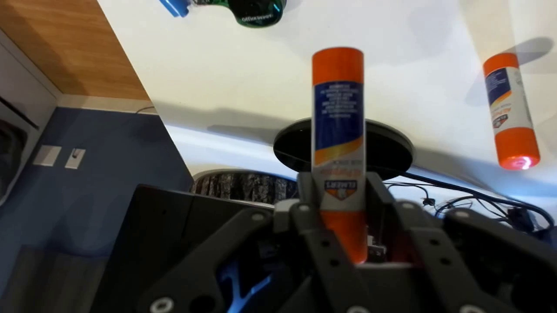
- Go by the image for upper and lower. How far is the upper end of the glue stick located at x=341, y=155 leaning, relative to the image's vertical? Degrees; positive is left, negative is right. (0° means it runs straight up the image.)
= 3
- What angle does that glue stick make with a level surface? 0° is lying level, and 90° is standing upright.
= 64 degrees
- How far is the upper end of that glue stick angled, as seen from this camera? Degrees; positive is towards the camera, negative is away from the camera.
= -3
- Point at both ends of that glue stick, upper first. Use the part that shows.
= x=336, y=47 and x=346, y=263
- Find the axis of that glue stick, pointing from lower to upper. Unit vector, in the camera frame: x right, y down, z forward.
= (-0.04, -1.00, 0.05)
